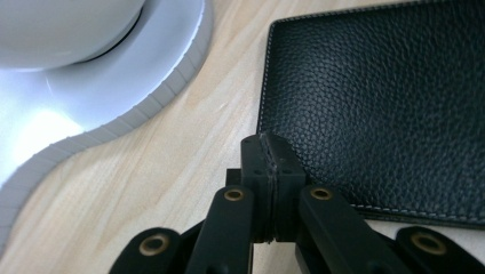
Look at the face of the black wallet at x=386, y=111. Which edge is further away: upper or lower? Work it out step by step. Normal (right, down, forward): (-0.31, -0.22, -0.92)
Result: the upper edge
